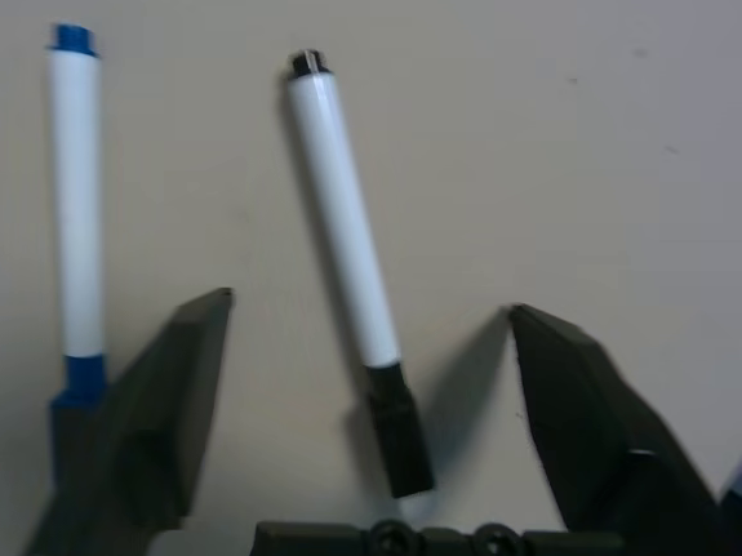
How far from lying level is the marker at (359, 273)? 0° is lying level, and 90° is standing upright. 2 deg
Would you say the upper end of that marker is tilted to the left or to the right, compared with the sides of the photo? to the left
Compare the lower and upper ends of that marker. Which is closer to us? the upper end
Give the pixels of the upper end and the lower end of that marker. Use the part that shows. (303, 51) and (415, 494)
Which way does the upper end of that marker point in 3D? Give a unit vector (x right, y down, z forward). x=-0.24, y=-0.96, z=-0.18
